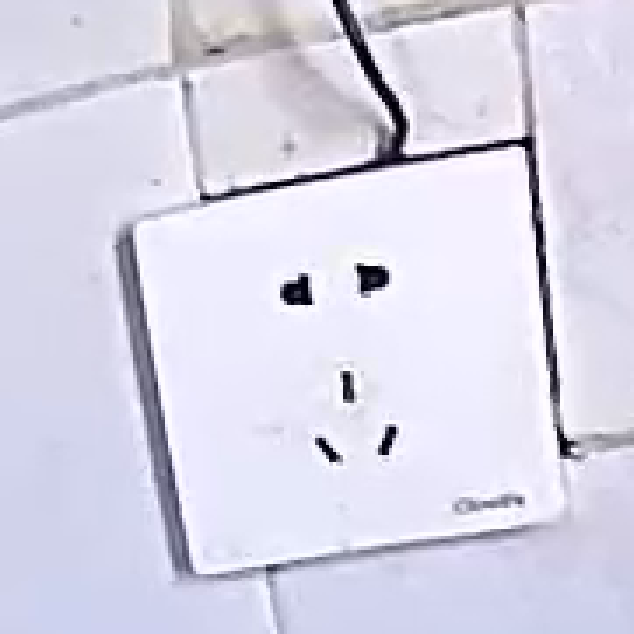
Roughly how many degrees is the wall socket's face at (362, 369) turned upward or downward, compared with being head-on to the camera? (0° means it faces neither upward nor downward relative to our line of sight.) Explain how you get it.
Normal (right, down, forward): x=-0.28, y=0.20, z=-0.94
Result: Down by 13°

